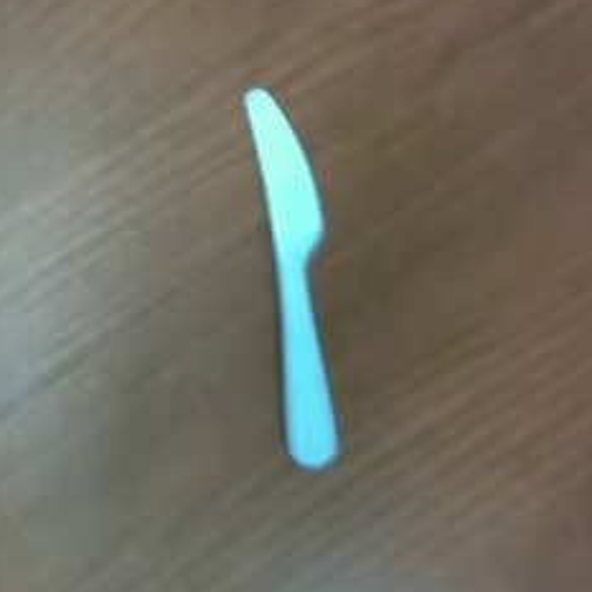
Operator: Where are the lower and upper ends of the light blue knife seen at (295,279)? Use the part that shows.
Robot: (312,469) and (276,85)
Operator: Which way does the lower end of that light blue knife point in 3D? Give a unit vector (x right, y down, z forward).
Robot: [0.10, 0.99, 0.03]
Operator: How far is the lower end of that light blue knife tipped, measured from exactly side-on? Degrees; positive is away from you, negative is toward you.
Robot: 1
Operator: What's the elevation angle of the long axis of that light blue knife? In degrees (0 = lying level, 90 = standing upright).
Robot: 0°
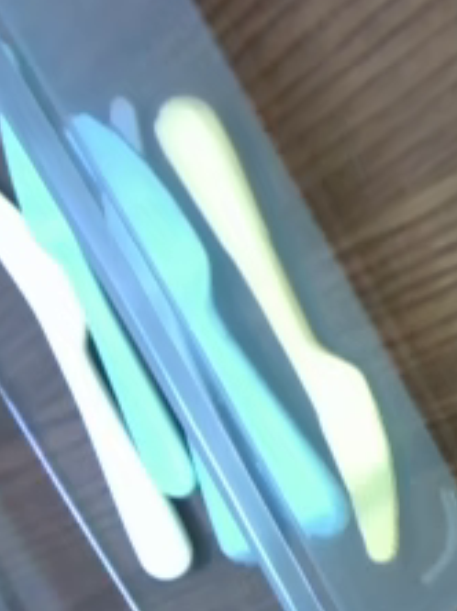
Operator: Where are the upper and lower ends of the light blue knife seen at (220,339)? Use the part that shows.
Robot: (94,112) and (329,538)
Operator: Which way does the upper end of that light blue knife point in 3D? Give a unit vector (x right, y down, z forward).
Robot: [-0.39, -0.88, 0.26]
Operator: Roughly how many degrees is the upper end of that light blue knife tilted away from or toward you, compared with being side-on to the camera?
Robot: away from me by 14°
